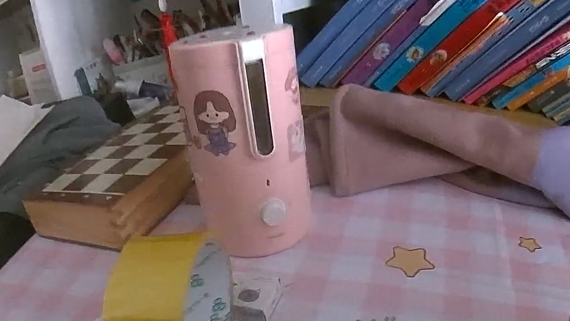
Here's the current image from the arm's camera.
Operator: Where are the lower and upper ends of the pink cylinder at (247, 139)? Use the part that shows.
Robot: (265, 255) and (232, 26)
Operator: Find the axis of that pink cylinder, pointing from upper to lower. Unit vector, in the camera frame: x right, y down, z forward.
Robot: (0.09, 0.90, 0.42)
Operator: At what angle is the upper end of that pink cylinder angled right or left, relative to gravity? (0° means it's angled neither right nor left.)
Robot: Right by 1 deg.
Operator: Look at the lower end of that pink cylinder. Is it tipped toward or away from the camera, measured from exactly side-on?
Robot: Away from the camera.
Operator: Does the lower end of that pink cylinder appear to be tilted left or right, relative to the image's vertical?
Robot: Right.
